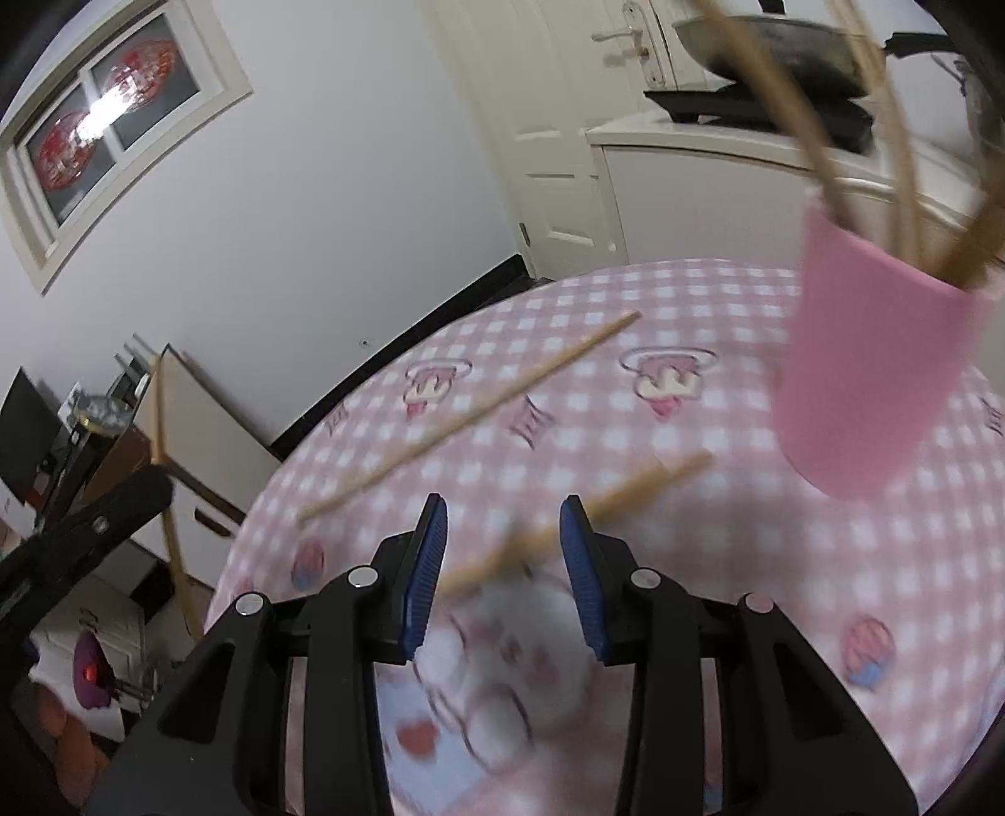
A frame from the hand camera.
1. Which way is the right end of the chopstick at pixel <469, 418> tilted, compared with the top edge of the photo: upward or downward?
Up
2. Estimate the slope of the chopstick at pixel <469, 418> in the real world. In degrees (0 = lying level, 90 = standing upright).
0°
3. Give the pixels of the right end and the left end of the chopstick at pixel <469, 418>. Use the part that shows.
<639, 313> and <300, 523>
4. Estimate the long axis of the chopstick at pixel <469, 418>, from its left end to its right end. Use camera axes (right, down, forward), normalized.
x=0.85, y=-0.53, z=0.08
